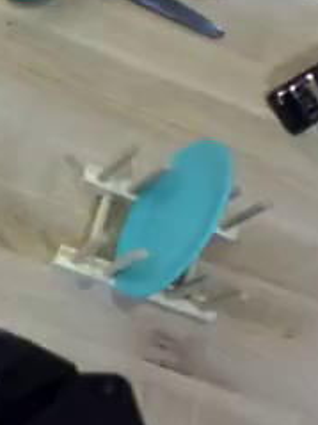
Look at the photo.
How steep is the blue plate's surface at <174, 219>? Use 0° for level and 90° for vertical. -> 81°
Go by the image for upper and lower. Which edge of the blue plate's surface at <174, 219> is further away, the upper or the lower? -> the upper edge
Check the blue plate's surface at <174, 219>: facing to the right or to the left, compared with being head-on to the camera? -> to the left
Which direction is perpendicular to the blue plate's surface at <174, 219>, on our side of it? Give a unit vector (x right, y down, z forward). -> x=-0.78, y=-0.45, z=-0.43
